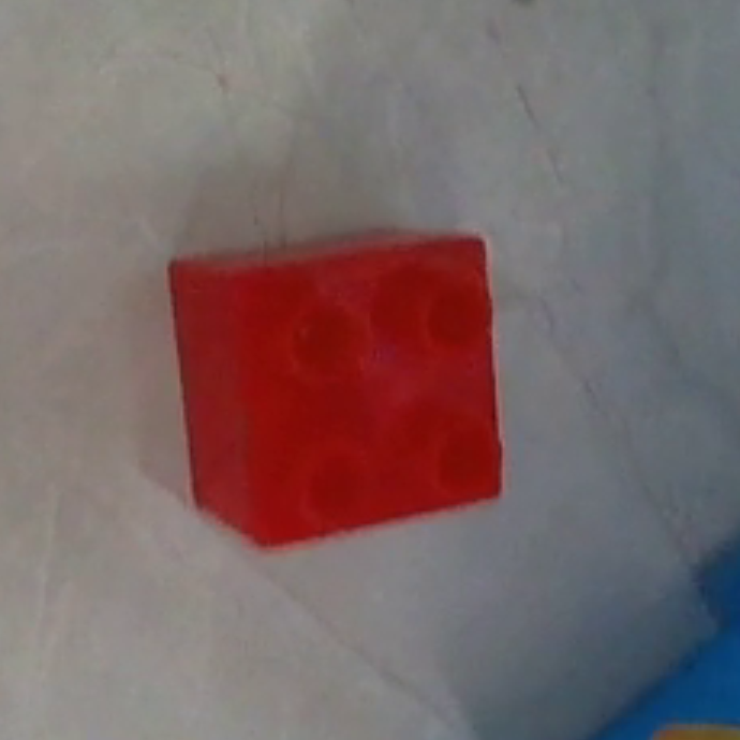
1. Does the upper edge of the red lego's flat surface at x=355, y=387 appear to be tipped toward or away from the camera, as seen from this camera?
Toward
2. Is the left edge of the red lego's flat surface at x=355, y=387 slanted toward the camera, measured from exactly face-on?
Yes
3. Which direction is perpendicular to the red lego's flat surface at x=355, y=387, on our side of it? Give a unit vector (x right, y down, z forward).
(0.43, 0.11, -0.89)
